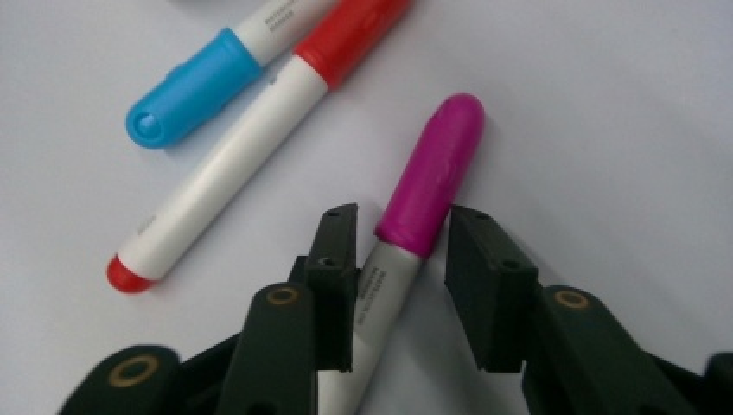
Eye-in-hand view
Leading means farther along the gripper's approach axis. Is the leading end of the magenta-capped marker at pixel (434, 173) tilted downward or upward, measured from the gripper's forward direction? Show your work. Ends: upper (468, 94); lower (401, 248)
Axis, lower to upper (right, down, forward): [0.41, -0.91, 0.06]
Fingers: [-0.01, -0.31, 0.95]
Result: Up
